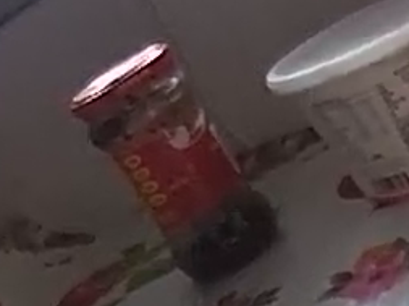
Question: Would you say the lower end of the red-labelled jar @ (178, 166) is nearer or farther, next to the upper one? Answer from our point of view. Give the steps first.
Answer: Ends: lower (241, 267); upper (115, 65)
Axis, upper to lower (right, down, forward): [0.50, 0.83, 0.22]
Result: Farther.

